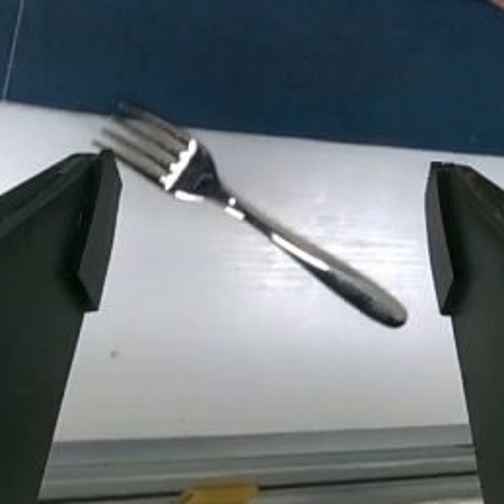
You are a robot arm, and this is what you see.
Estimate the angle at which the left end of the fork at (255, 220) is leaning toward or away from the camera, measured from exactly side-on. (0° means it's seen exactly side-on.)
toward the camera by 28 degrees

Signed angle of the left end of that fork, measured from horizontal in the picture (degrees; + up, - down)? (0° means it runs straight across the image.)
35

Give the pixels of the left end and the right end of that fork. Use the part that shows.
(110, 119) and (405, 323)

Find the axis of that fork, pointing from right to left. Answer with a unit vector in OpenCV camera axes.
(-0.74, -0.49, -0.46)

